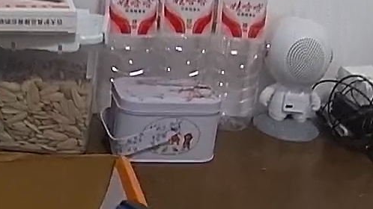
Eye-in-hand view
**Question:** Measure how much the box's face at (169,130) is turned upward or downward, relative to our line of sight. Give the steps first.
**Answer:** Normal (right, down, forward): x=0.29, y=0.28, z=-0.91
Result: 20 deg down

